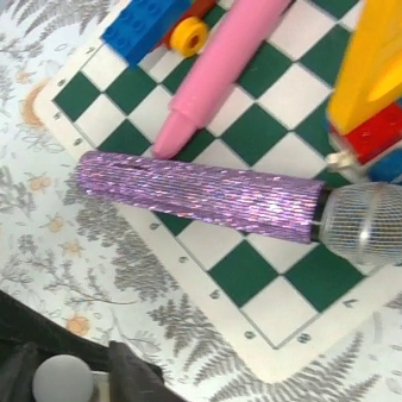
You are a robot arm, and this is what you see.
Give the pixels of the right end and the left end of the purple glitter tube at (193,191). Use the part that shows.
(320,218) and (76,168)
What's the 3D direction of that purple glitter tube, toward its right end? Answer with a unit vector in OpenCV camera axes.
(0.90, 0.21, -0.38)
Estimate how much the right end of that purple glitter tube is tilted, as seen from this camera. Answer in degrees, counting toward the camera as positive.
25
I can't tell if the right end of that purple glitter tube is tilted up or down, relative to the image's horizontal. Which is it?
Down
